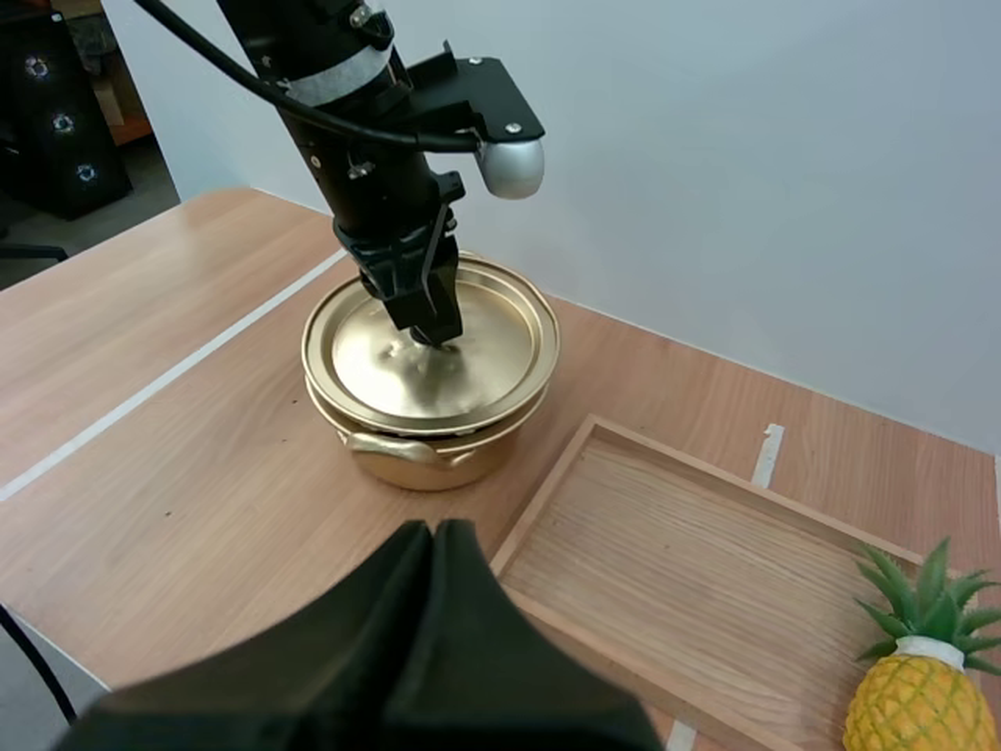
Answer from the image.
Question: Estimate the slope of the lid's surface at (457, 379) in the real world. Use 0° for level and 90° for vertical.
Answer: 1 deg

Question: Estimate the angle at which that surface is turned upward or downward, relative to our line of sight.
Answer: 45 deg up

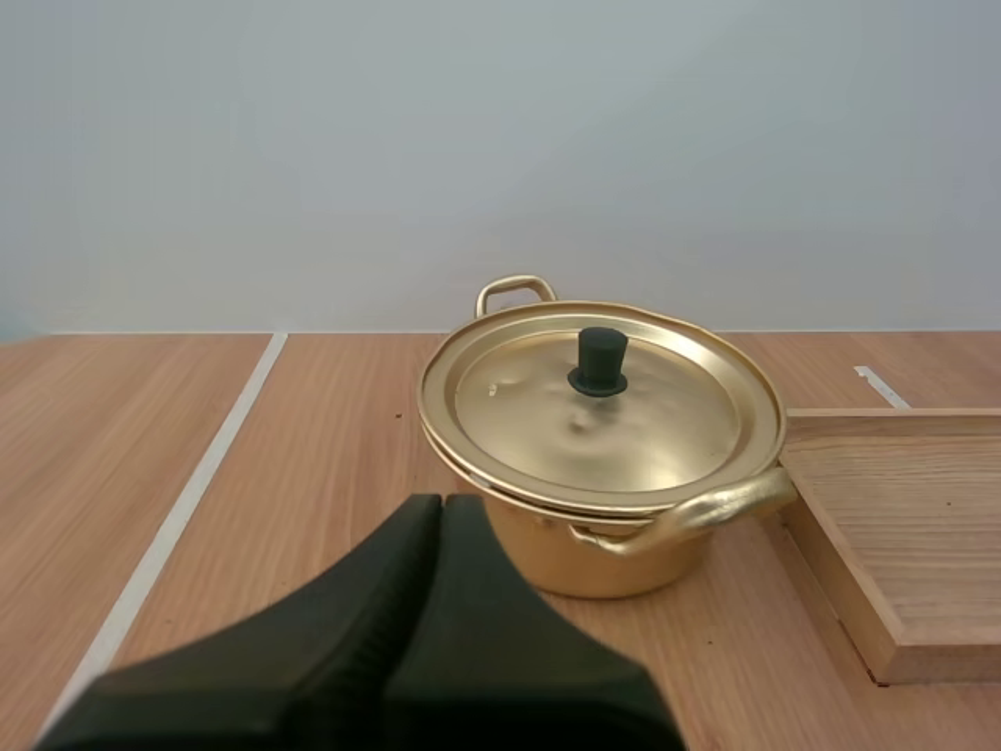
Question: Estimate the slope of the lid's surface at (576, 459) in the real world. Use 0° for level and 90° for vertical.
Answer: 3 deg

